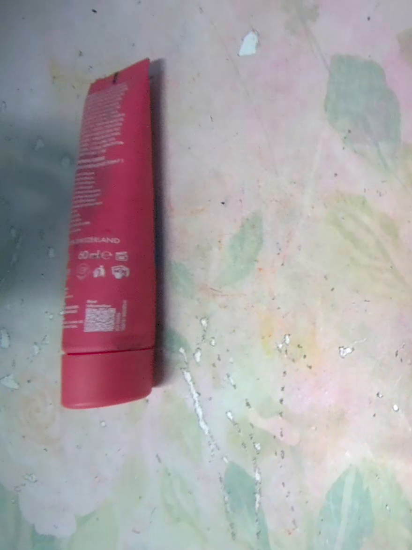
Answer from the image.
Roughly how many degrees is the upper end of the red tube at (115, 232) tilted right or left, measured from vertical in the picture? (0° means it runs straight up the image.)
0°
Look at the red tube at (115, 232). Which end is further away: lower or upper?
upper
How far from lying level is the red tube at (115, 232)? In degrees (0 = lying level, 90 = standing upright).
5°
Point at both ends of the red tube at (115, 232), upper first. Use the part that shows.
(116, 47) and (114, 404)
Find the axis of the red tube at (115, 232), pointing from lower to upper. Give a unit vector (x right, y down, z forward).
[0.00, -0.99, 0.15]
